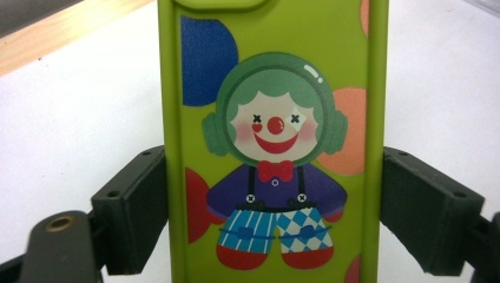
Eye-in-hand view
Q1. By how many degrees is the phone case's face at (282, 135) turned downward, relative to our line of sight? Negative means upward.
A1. 5

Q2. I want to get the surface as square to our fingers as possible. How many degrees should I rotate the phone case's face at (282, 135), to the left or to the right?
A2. 0 degrees

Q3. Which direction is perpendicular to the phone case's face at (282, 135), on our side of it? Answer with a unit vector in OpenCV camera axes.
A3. (0.00, 0.12, -0.99)

